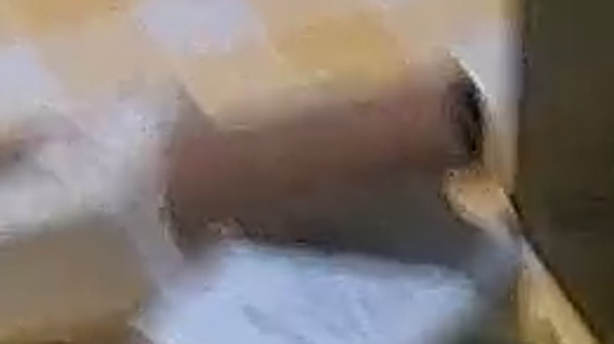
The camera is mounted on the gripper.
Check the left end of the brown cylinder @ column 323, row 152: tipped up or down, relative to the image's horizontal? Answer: Down
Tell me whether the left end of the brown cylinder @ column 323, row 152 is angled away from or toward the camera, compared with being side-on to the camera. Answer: Away
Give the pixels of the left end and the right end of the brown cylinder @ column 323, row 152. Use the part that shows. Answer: column 160, row 195 and column 486, row 113
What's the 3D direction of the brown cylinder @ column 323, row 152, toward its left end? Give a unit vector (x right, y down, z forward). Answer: [-0.87, 0.22, 0.45]
